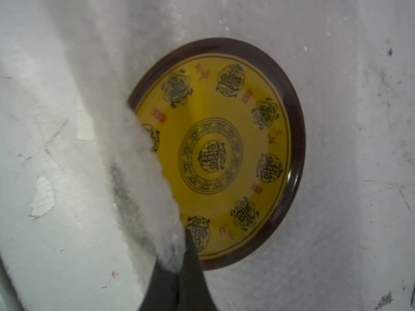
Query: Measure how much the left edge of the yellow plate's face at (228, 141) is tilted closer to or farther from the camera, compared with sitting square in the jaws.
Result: 11° closer to the camera
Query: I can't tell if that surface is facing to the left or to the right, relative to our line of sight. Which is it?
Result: to the right
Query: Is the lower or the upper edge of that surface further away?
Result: the lower edge
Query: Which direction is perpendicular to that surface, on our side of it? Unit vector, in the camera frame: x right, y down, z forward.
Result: [0.33, 0.21, -0.92]
